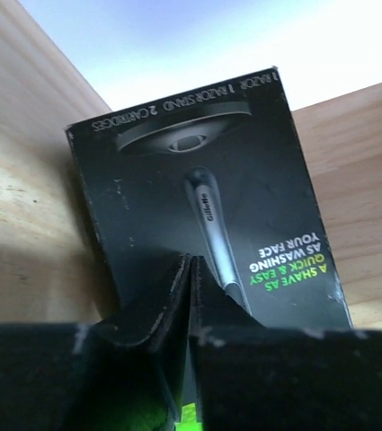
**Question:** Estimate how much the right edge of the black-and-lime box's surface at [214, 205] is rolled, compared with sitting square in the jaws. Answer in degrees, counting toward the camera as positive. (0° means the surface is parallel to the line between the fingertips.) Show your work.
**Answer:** Normal (right, down, forward): x=-0.04, y=0.04, z=-1.00
Line between the fingertips: x=1.00, y=0.01, z=-0.05
Result: -1

